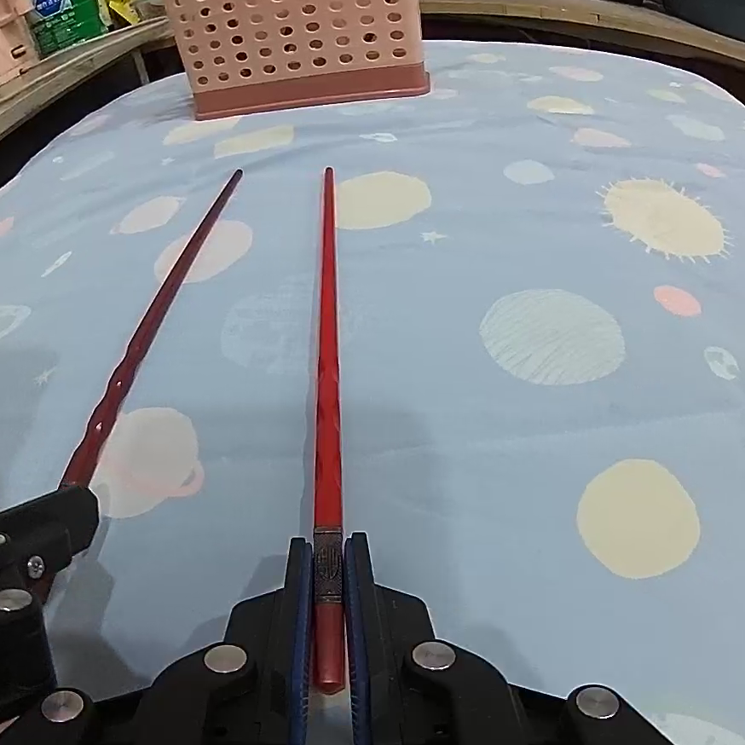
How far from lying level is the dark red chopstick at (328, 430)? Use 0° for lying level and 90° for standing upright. 2 deg
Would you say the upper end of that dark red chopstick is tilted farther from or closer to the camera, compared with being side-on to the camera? farther
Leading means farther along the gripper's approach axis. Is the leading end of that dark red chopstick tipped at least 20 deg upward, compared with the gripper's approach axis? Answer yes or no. yes
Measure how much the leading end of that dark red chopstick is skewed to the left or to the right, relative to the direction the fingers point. 0 deg
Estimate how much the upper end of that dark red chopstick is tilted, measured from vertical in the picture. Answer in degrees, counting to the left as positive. 0
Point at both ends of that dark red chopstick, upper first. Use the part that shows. (327, 168) and (329, 693)
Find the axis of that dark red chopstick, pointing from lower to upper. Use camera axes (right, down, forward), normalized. (-0.06, -0.71, 0.70)
